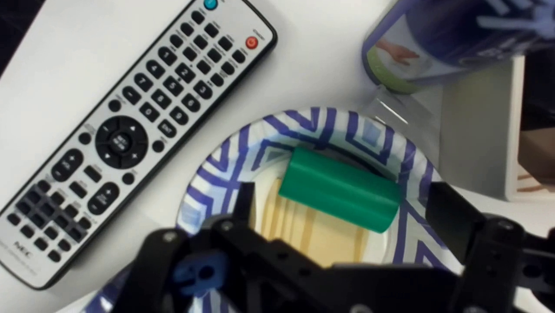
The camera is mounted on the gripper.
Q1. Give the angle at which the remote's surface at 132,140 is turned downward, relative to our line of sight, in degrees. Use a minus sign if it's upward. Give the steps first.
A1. Normal (right, down, forward): (0.01, 0.05, -1.00)
Result: 0

